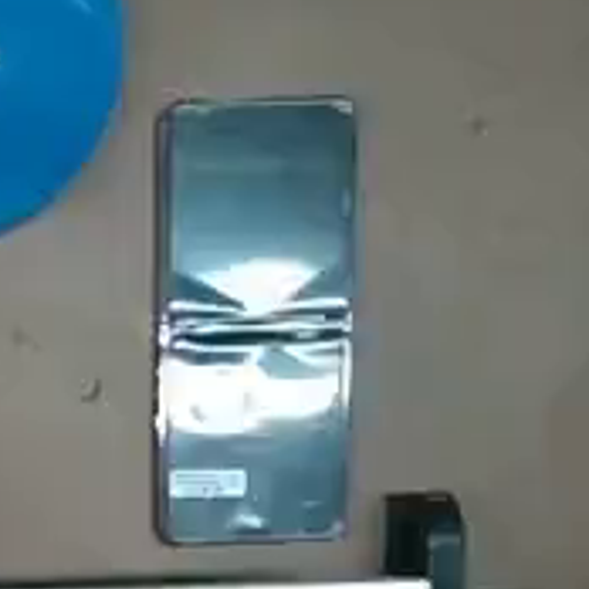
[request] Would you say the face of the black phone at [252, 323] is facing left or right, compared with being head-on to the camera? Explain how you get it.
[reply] Normal (right, down, forward): (0.29, -0.09, -0.95)
Result: Right.
